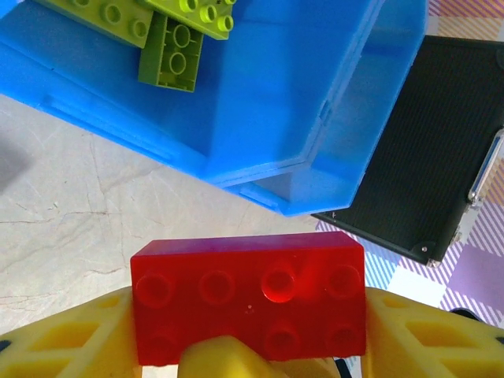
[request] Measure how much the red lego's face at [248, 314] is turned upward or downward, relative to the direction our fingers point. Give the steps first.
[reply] Normal (right, down, forward): x=0.03, y=0.04, z=-1.00
Fingers: x=-0.02, y=-0.44, z=0.90
Result: Up by 23 degrees
